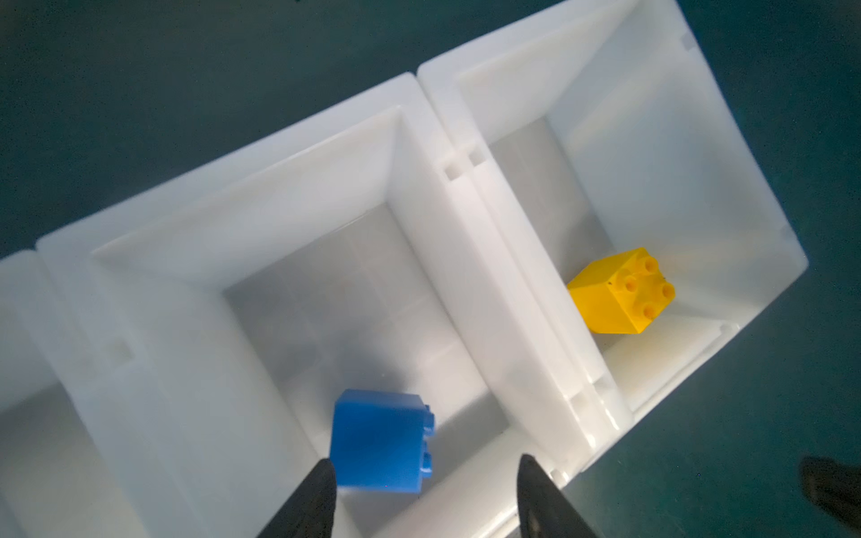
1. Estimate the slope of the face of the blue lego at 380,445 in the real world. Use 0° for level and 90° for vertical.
4 deg.
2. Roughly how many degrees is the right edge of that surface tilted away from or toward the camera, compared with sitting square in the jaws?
Away from the camera by 6 deg.
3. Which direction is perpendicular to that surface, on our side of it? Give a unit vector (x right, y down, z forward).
x=0.12, y=-0.20, z=-0.97
